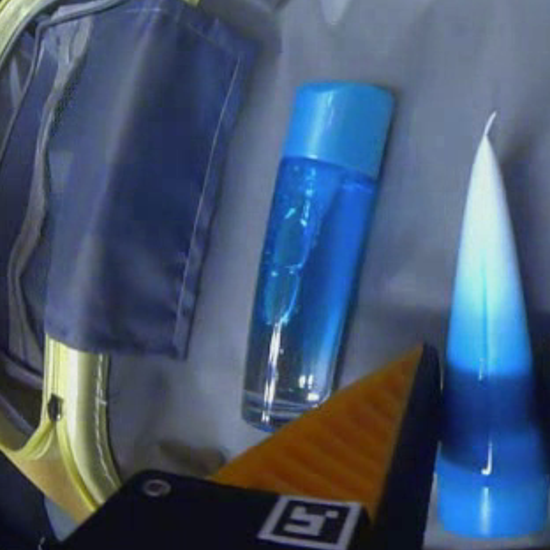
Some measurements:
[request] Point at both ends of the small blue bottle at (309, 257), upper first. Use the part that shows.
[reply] (346, 80) and (285, 433)
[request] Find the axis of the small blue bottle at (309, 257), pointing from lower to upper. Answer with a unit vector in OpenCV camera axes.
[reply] [0.17, -0.98, -0.08]
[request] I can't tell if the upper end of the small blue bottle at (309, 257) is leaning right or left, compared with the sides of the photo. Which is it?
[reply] Right.
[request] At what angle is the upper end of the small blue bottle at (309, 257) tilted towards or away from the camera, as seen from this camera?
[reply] 2° towards.
